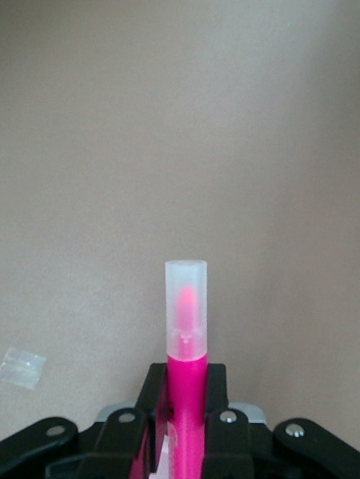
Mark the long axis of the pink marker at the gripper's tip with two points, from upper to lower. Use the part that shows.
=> 186,260 and 187,478
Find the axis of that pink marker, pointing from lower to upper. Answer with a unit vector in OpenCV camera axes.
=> (0.00, -1.00, 0.01)
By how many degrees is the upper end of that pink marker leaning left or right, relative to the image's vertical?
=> 0 deg.
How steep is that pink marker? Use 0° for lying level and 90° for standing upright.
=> 19 deg.
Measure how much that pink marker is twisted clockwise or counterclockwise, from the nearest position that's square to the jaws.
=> 1 deg clockwise.
